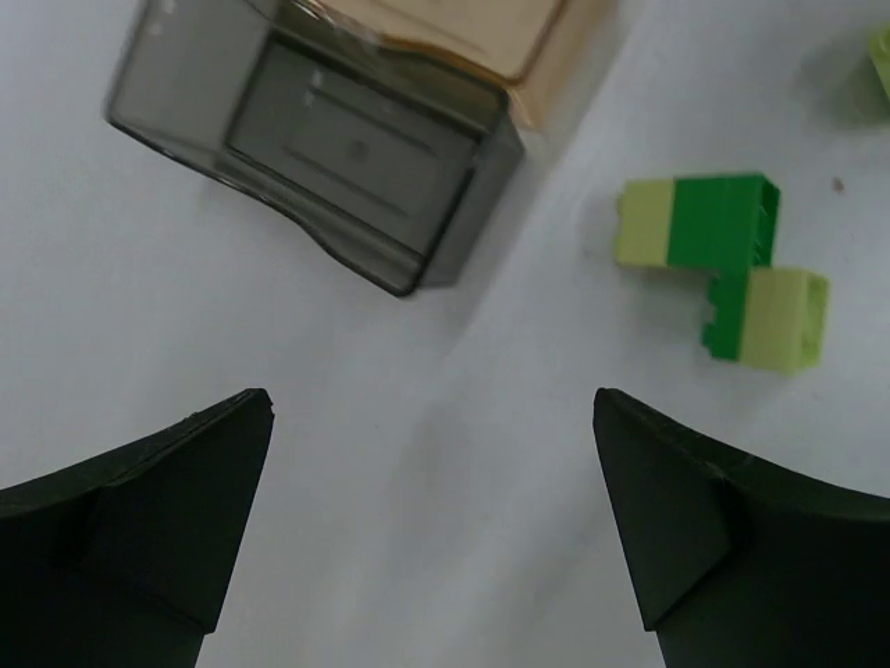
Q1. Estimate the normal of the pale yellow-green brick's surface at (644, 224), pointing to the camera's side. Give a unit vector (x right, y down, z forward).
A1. (-0.67, 0.00, -0.74)

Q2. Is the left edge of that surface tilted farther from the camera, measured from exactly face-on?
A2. Yep

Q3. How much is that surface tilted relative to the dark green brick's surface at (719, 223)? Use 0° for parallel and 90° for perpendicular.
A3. 1°

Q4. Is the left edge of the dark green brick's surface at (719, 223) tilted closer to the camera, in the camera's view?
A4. Nope

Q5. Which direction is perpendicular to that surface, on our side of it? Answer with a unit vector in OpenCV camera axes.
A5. (-0.66, -0.01, -0.75)

